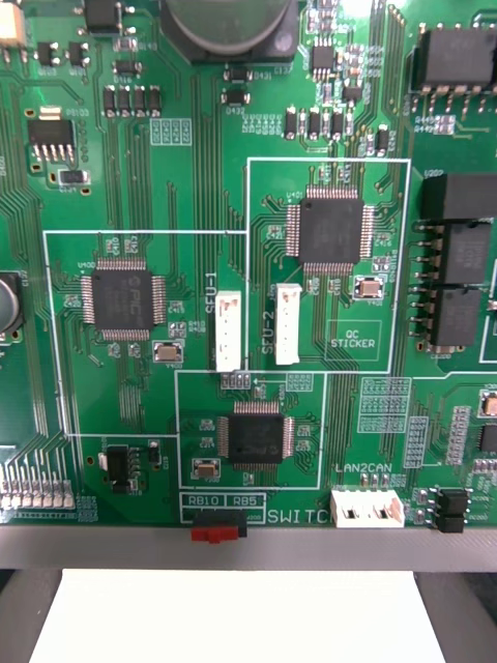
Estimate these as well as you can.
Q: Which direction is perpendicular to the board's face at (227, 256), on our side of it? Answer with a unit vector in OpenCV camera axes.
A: (0.01, 0.27, -0.96)
